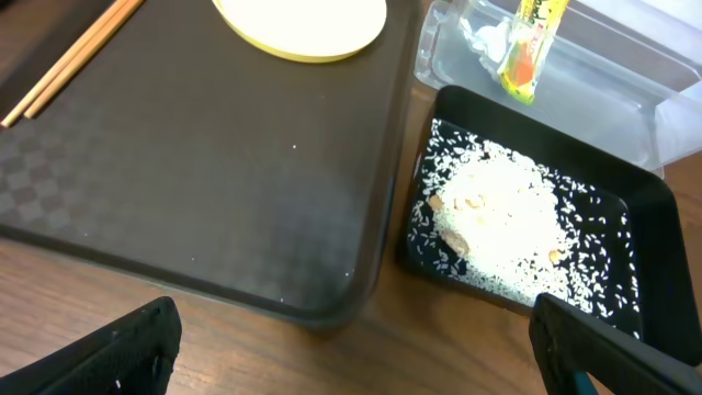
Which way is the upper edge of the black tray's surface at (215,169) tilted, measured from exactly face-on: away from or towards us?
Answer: away
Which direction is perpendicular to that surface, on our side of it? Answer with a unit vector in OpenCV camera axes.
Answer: [0.27, -0.39, -0.88]
